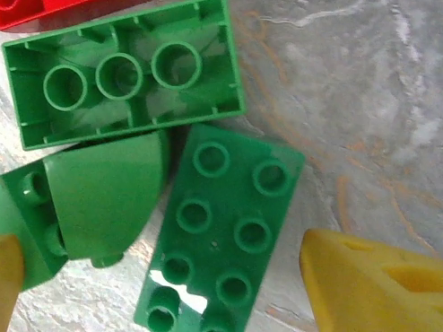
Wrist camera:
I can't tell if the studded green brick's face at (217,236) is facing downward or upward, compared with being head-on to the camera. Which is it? Downward.
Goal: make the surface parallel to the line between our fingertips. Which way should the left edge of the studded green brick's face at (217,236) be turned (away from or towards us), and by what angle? Turn it towards us by 7 degrees.
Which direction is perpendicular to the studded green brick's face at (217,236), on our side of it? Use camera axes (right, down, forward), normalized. (0.05, 0.20, -0.98)
